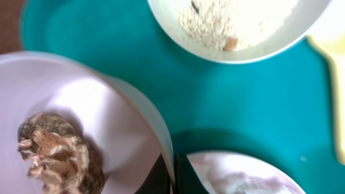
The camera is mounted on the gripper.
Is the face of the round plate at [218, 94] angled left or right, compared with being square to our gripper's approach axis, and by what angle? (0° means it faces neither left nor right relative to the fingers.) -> 9° left.
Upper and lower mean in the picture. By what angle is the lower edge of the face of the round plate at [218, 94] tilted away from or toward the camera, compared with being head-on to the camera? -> 12° away from the camera.
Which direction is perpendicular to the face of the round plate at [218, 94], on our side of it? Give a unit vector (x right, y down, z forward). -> (-0.15, 0.22, -0.96)
